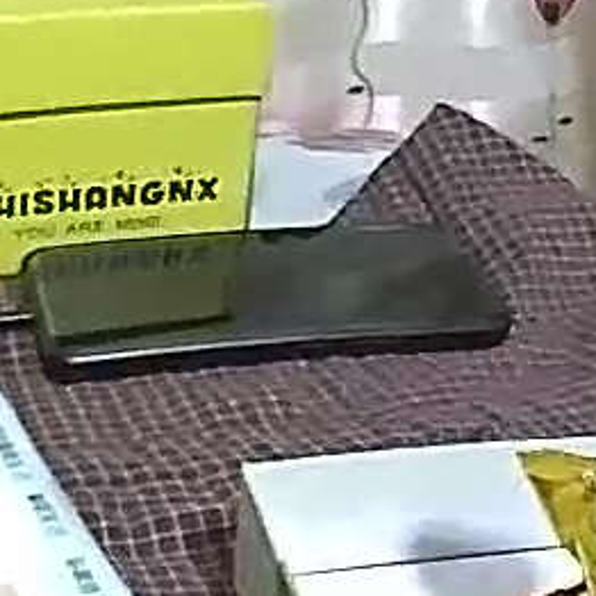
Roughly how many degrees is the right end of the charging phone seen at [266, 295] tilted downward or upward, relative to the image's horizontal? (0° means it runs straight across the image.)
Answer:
5 degrees up.
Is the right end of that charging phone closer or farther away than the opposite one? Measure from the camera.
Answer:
Farther away.
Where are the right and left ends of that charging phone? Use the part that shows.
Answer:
[510, 279] and [24, 325]
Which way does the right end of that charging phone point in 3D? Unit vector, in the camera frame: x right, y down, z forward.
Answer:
[0.94, -0.07, 0.34]
